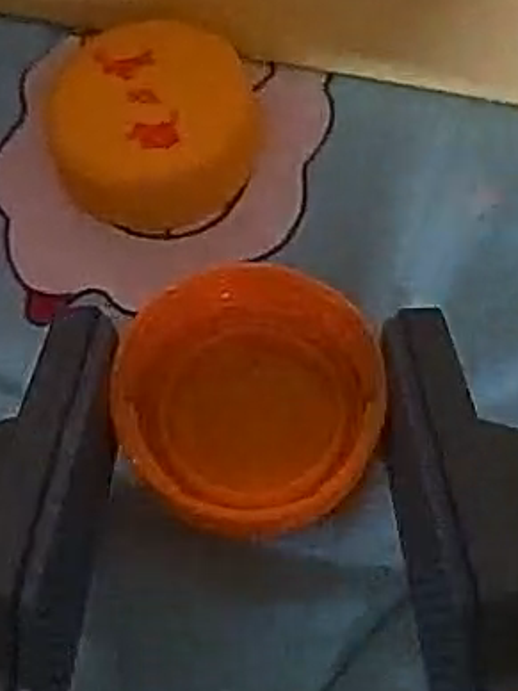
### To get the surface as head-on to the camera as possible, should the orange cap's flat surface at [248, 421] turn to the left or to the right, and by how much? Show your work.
Normal (right, down, forward): x=-0.01, y=0.00, z=-1.00
Result: turn it to the right by 1°

